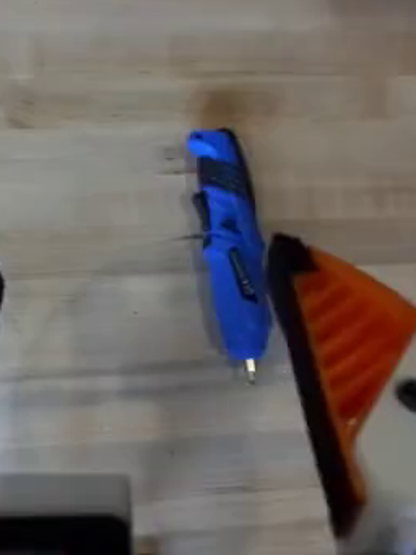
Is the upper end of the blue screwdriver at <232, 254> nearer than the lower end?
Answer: No
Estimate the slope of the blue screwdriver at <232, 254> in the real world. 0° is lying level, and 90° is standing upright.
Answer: 3 degrees
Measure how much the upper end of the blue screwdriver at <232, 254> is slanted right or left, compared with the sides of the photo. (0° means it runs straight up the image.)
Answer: Left by 7 degrees
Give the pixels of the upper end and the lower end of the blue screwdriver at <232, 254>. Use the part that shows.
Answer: <217, 126> and <247, 383>
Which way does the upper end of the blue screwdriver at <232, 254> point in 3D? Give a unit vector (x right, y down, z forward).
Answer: x=-0.10, y=-0.98, z=0.16
